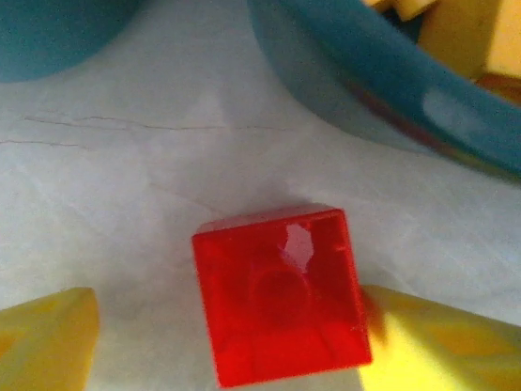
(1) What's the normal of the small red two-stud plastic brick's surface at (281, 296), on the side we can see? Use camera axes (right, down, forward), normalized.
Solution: [0.07, 0.05, -1.00]
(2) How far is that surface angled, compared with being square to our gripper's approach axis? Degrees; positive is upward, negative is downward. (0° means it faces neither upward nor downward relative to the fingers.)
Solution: 28
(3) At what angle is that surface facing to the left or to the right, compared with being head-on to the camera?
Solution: right by 7 deg
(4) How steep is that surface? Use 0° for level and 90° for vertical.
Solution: 1 deg
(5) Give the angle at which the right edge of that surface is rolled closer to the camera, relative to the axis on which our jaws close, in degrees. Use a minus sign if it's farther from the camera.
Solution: 2
